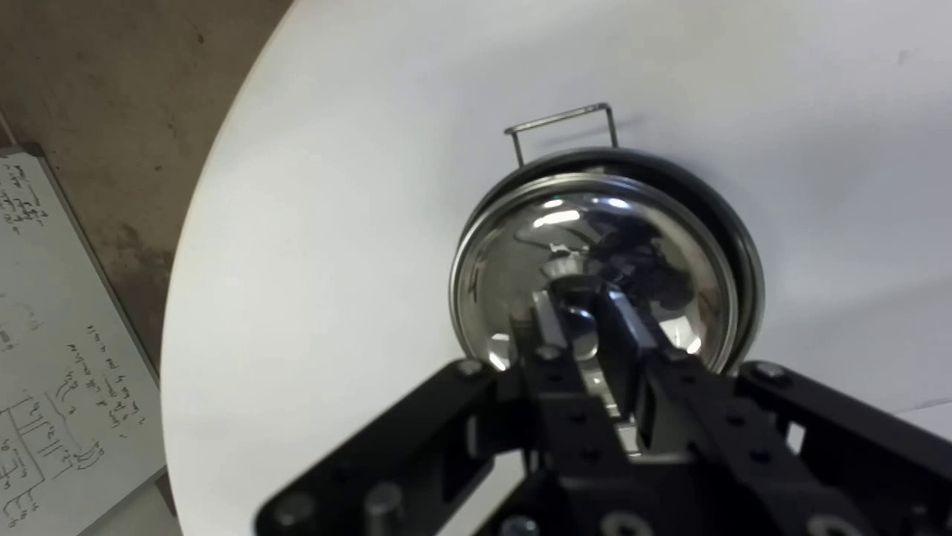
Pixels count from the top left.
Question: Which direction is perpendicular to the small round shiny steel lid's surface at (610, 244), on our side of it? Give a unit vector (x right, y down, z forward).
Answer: (-0.23, 0.27, -0.94)

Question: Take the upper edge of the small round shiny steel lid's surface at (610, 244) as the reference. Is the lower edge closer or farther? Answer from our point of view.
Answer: Farther

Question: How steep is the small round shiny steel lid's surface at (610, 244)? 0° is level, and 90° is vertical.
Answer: 10 degrees

